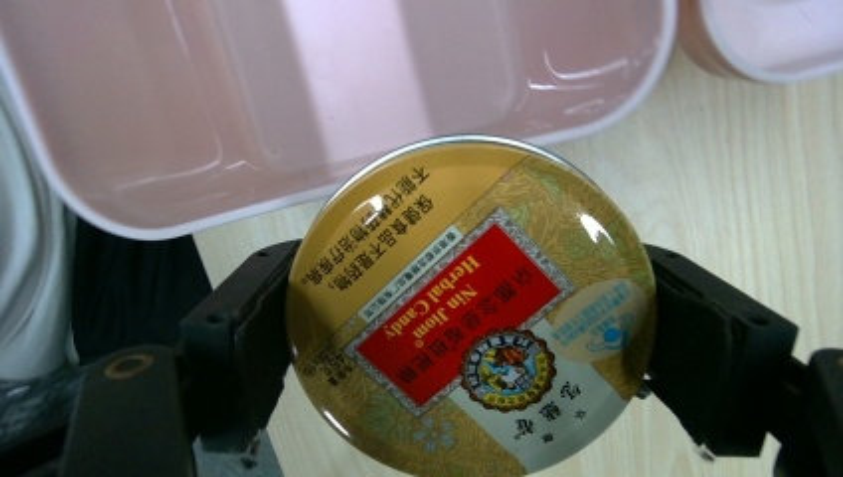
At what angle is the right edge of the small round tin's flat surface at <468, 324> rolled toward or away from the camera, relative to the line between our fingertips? 3° toward.
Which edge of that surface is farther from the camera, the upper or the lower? Lower.
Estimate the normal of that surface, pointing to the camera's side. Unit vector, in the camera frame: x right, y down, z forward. x=-0.04, y=0.23, z=-0.97
